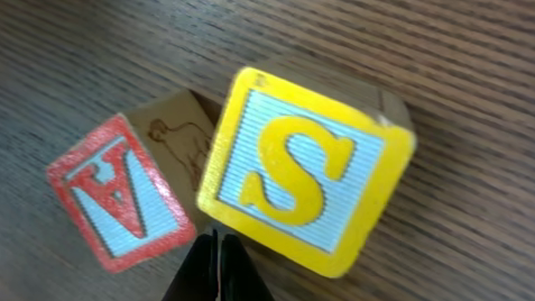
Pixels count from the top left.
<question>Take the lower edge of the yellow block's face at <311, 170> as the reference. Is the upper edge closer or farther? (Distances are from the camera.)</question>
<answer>Closer.</answer>
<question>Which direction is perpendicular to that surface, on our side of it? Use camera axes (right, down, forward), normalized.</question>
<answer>x=-0.26, y=0.32, z=-0.91</answer>
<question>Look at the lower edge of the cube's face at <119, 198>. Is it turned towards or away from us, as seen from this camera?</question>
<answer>Away from us.</answer>
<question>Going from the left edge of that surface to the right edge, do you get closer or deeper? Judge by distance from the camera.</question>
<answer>Closer.</answer>
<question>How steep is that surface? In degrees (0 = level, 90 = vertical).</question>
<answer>1°.</answer>
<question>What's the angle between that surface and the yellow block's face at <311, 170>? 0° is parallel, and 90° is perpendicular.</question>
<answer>1°.</answer>
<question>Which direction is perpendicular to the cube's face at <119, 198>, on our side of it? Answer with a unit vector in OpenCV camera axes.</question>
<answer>x=-0.26, y=0.33, z=-0.91</answer>
